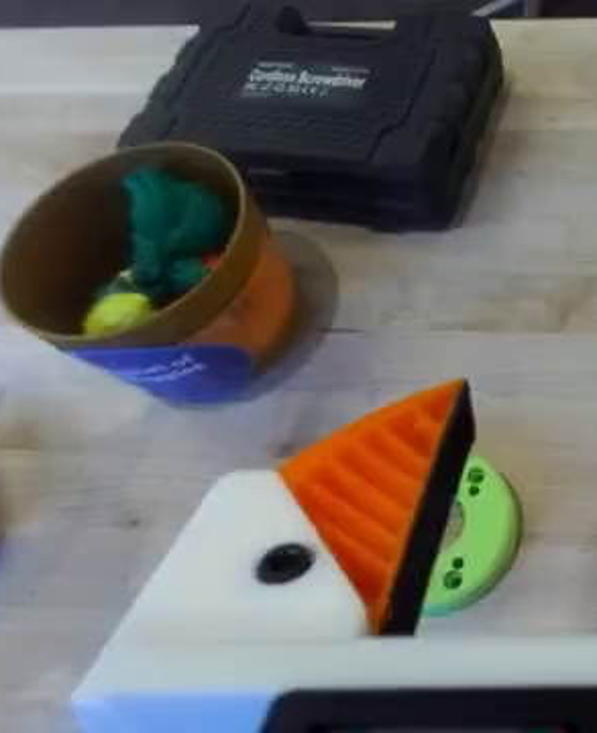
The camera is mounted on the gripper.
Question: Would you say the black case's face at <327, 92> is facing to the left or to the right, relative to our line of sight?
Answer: to the left

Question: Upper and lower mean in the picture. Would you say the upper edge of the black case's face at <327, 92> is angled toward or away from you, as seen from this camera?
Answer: away from me

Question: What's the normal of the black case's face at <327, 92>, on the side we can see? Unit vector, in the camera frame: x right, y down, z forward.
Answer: x=-0.40, y=-0.48, z=-0.78

